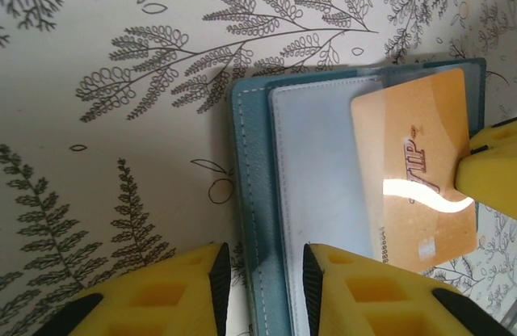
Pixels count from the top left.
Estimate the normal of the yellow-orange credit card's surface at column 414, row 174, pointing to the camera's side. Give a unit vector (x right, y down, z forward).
(0.35, 0.23, -0.91)

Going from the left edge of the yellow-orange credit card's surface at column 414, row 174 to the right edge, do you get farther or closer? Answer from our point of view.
farther

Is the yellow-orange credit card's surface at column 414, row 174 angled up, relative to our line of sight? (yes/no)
no

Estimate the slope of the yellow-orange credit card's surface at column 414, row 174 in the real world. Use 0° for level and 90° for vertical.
12 degrees

